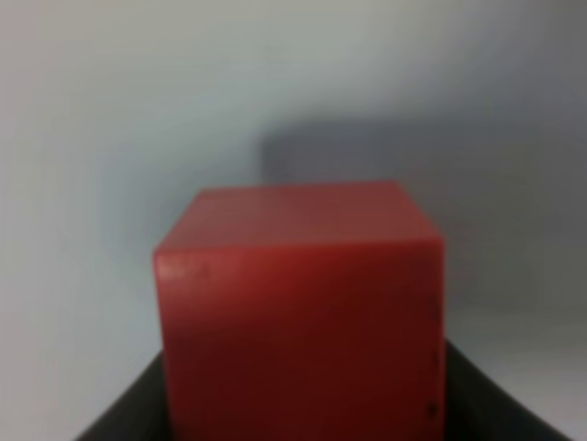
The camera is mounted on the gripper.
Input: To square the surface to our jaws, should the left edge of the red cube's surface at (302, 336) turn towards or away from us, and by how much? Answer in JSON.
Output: {"turn": "towards", "degrees": 3}
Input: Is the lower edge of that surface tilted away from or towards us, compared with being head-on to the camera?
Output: away
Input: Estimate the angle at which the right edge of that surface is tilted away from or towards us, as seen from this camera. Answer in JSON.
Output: {"direction": "away", "degrees": 1}
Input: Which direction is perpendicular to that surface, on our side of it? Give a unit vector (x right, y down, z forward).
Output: [0.00, 0.30, -0.95]
